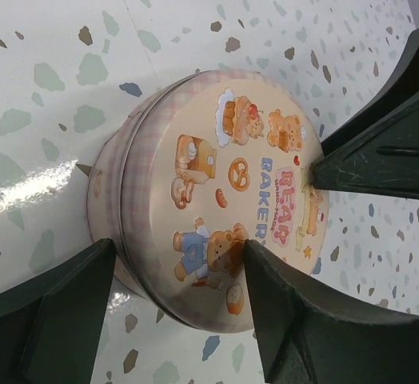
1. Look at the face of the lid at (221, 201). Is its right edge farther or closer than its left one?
Farther.
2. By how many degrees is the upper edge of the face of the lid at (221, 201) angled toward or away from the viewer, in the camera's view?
Toward by 2°.
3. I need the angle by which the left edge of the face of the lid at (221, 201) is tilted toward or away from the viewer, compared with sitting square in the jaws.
Toward by 32°.
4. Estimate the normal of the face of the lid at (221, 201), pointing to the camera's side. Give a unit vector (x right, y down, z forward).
[0.59, 0.01, -0.81]
